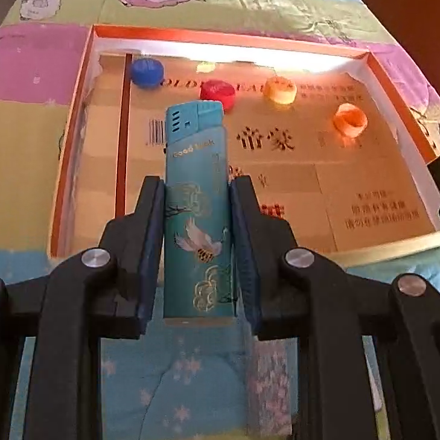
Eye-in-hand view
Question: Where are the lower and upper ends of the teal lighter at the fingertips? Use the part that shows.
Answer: column 198, row 319 and column 196, row 99

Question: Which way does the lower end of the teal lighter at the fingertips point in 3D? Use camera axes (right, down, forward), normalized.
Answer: [0.04, 0.95, -0.32]

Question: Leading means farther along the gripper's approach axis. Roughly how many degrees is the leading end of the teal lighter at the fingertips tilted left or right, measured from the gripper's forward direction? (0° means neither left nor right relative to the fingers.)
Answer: 0 deg

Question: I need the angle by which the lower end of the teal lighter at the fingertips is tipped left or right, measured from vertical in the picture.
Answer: 0 deg

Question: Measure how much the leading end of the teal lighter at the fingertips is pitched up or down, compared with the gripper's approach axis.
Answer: 36 deg up

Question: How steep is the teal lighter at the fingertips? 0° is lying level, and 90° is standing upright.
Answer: 11 deg

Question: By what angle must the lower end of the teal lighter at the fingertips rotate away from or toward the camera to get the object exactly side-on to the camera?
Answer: Turn it 22 deg away from the camera

